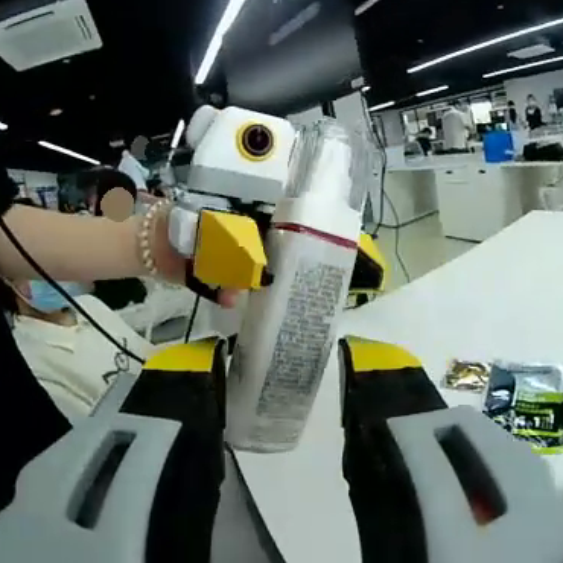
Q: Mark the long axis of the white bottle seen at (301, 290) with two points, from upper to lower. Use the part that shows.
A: (341, 122) and (254, 453)
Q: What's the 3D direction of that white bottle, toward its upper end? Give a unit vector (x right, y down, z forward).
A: (0.25, -0.96, -0.09)
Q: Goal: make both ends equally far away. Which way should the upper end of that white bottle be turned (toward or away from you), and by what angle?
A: Turn it away from me by 7°
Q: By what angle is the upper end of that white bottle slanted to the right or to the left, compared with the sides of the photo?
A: To the right by 15°
